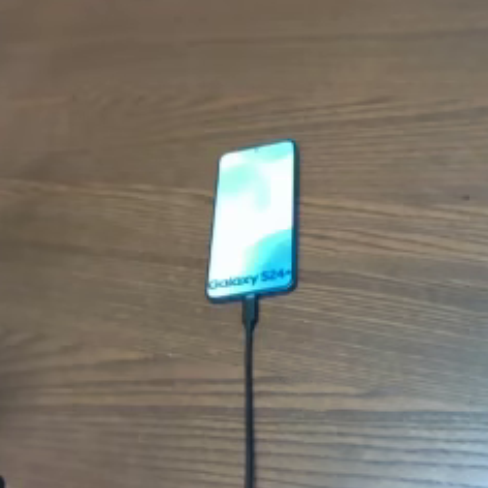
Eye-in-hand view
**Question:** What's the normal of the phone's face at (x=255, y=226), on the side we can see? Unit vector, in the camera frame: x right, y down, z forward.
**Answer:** (-0.36, -0.55, -0.75)

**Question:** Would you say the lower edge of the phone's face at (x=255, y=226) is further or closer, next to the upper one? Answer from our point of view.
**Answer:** closer

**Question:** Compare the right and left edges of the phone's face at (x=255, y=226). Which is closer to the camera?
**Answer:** right

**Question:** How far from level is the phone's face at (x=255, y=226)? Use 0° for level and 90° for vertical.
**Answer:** 1 degree

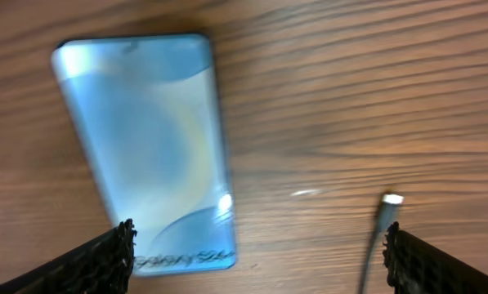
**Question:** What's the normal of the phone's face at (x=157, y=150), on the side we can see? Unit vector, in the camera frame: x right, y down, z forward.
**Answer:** (0.01, 0.42, -0.91)

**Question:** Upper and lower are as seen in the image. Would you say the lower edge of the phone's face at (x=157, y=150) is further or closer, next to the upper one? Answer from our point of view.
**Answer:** further

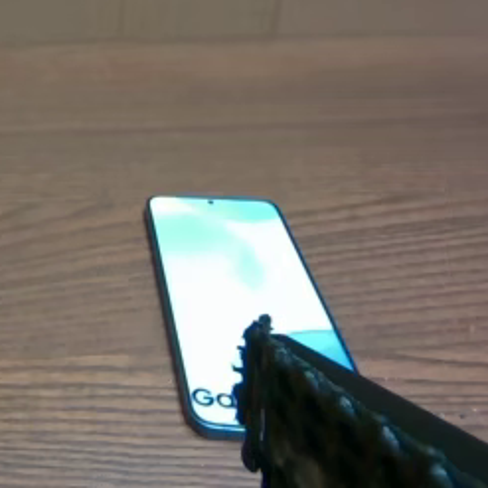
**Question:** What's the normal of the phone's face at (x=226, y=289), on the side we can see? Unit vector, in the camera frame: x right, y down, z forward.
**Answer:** (0.20, -0.77, -0.61)

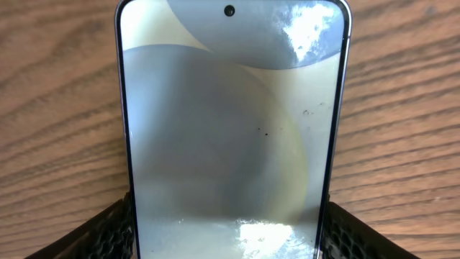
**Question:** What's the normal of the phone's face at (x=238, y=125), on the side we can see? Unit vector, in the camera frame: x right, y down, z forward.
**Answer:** (-0.07, 0.24, -0.97)

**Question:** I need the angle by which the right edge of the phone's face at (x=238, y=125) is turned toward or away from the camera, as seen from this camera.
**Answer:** toward by 2 degrees

